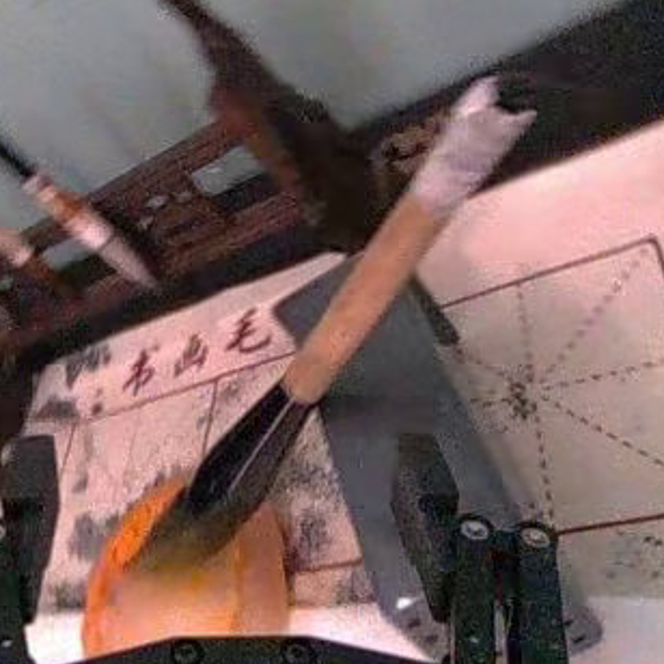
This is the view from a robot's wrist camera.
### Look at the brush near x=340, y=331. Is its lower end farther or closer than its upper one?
Farther.

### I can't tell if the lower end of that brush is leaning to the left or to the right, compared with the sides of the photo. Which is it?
Left.

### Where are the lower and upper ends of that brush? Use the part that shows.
x=157, y=585 and x=518, y=80

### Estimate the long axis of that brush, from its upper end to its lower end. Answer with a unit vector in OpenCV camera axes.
(-0.45, 0.63, 0.63)

